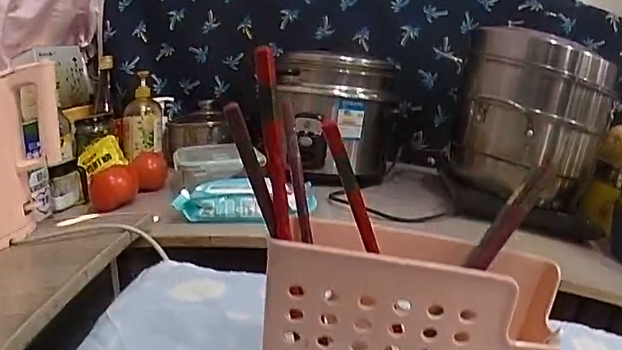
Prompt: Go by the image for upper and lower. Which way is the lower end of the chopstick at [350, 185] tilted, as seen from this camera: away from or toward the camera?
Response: Away

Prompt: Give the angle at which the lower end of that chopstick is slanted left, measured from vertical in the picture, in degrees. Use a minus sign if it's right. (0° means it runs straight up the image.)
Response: -19

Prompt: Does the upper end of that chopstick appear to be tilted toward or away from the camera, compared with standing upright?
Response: Toward

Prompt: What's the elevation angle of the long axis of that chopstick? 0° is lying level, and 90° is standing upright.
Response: 64 deg

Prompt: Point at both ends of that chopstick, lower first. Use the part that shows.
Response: [374, 254] and [326, 118]

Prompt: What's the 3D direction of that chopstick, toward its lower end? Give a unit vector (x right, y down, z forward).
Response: [0.34, 0.88, 0.34]

